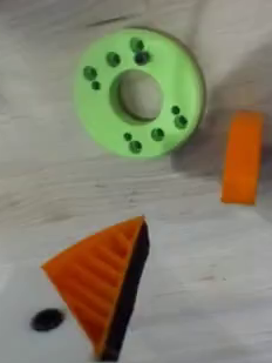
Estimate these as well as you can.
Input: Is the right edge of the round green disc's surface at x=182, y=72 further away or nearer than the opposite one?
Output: nearer
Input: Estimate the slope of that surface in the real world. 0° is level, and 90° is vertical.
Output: 1 degree
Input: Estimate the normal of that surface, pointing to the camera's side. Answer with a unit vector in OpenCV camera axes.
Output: x=-0.29, y=0.30, z=-0.91
